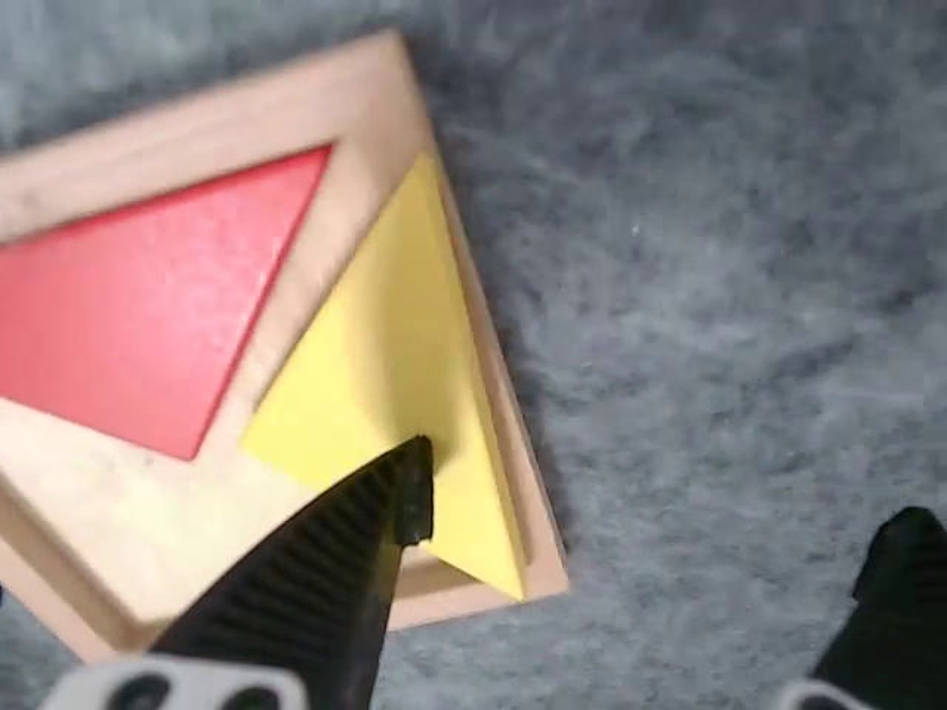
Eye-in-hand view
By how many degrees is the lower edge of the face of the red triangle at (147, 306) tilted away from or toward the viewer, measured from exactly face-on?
away by 31 degrees
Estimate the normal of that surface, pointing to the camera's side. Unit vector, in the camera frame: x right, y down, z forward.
[0.00, 0.53, -0.85]
